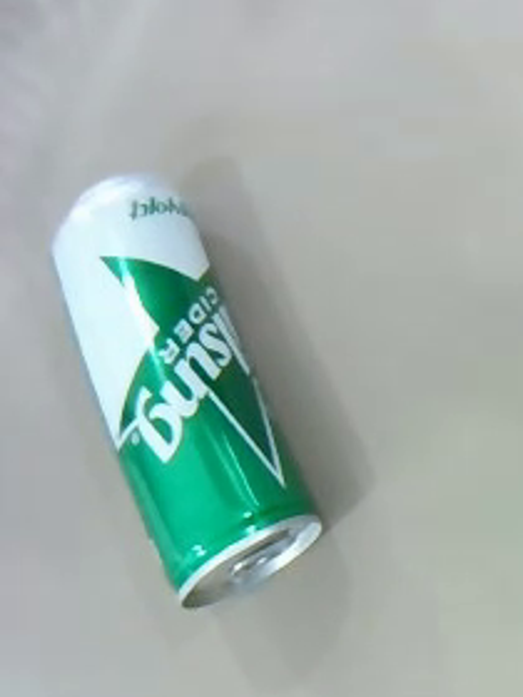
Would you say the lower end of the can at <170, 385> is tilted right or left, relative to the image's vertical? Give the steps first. Ends: lower <260, 580>; upper <98, 184>
Result: Right.
